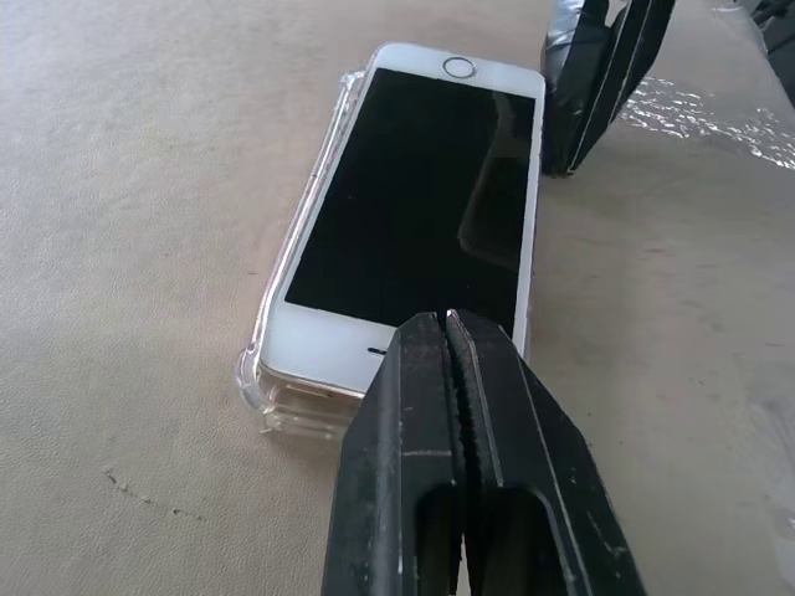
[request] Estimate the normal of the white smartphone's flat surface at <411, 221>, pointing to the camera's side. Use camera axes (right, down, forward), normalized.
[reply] (0.10, -0.51, -0.85)
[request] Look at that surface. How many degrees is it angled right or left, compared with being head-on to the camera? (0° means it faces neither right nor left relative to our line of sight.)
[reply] 9 degrees right
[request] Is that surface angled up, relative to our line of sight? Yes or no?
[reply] Yes
